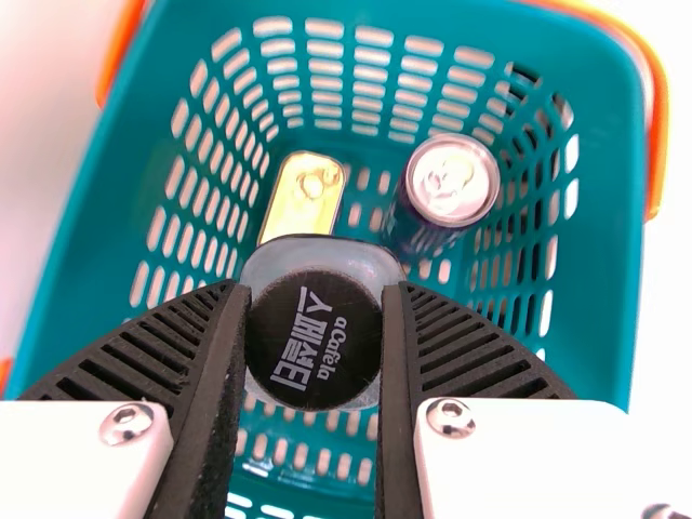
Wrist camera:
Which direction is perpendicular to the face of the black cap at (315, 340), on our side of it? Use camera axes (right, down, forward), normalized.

x=-0.02, y=0.02, z=-1.00

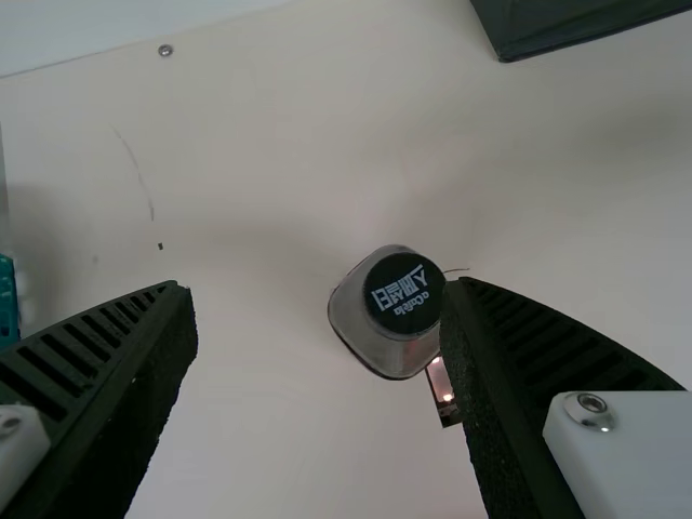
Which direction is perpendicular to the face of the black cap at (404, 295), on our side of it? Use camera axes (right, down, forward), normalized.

x=-0.04, y=-0.26, z=-0.97

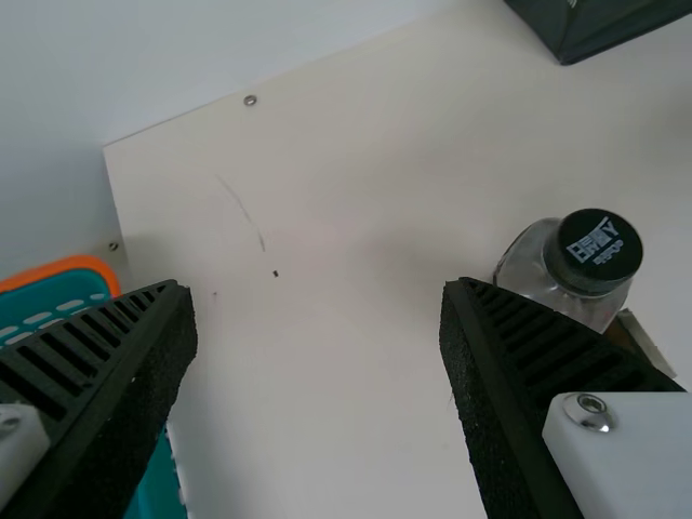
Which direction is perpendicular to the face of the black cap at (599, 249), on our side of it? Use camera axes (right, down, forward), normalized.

x=-0.12, y=-0.36, z=-0.92

